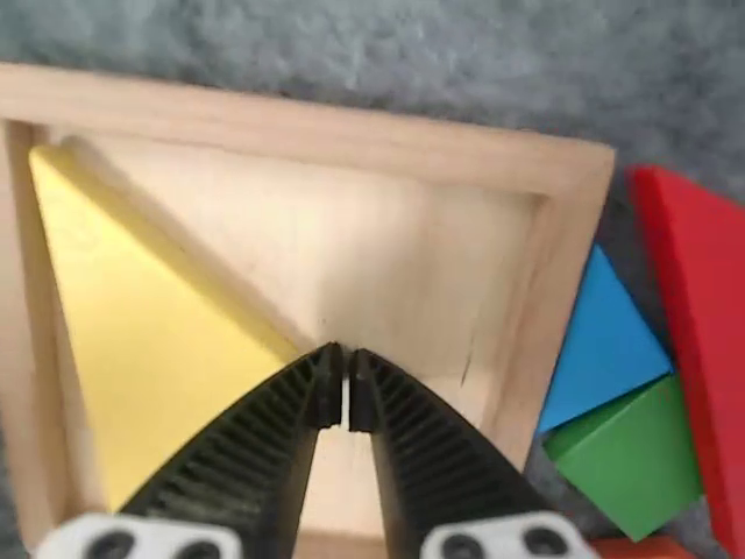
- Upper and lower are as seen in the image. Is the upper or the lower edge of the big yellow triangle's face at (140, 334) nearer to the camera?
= Upper
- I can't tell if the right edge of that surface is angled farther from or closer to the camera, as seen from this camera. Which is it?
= Closer
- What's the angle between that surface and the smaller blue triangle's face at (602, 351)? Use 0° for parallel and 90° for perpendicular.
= 7°
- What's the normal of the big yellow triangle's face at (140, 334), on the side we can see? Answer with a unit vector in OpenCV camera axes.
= [-0.07, 0.43, -0.90]
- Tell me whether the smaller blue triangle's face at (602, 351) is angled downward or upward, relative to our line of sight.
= Down
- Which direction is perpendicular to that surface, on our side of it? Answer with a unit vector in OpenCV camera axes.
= [-0.05, 0.33, -0.94]
